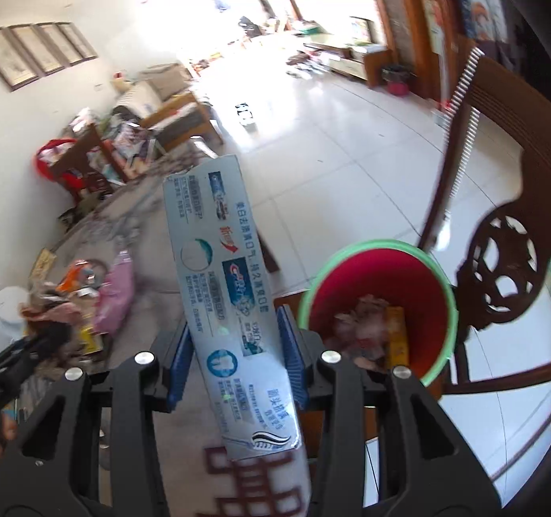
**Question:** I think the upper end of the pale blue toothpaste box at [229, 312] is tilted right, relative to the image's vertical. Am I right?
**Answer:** no

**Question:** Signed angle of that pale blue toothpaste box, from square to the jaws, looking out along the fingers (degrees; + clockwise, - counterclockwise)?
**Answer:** -13

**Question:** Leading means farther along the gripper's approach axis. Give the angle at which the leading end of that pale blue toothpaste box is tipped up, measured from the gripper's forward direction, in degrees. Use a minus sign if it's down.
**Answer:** 68

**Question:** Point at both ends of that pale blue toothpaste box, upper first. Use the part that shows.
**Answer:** [199, 161] and [265, 459]

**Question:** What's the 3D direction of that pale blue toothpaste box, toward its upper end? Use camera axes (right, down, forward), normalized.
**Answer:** [-0.22, -0.97, 0.05]

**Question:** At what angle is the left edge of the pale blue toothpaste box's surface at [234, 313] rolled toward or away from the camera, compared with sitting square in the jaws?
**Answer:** 0°

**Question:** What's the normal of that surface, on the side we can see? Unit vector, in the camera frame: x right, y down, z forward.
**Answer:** [0.16, -0.08, -0.98]

